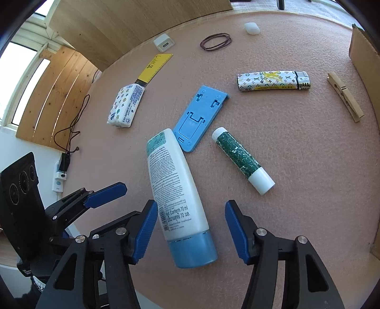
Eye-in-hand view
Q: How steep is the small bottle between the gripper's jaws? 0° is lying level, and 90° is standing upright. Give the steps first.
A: Ends: upper (159,130); lower (199,266)
Axis, lower to upper (right, down, forward): (-0.29, -0.85, 0.44)
Up: (-0.48, -0.24, -0.84)
Result: 1 degree
